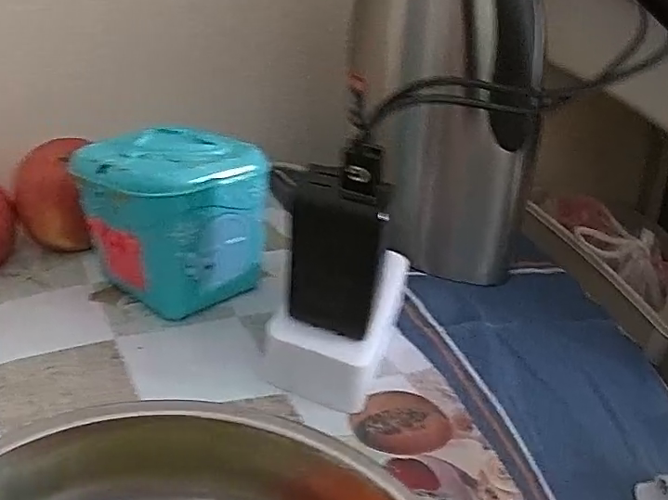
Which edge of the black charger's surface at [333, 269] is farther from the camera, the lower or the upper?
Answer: The lower edge.
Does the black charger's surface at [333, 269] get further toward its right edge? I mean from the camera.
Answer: No.
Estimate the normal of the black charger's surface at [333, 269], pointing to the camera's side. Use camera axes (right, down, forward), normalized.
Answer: (-0.20, 0.45, -0.87)
